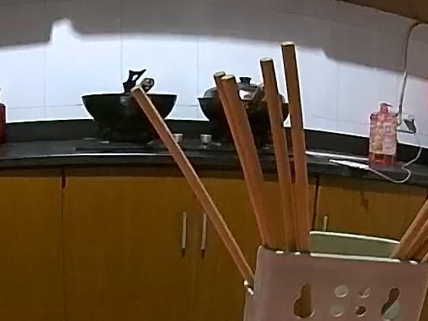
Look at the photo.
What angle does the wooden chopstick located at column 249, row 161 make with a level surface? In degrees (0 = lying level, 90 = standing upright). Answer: 58 degrees
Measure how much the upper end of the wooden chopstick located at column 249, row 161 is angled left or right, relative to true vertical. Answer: 18 degrees left
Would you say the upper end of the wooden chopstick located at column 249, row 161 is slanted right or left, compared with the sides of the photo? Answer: Left
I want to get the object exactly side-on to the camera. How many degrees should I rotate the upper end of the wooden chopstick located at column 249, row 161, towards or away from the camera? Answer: Turn it 32 degrees away from the camera
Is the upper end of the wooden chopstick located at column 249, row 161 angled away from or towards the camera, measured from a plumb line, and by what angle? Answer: 29 degrees towards the camera
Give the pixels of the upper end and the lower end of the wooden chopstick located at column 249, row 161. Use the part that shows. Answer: column 223, row 72 and column 270, row 251
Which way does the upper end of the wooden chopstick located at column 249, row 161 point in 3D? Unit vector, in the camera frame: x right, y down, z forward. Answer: (-0.25, -0.83, -0.50)
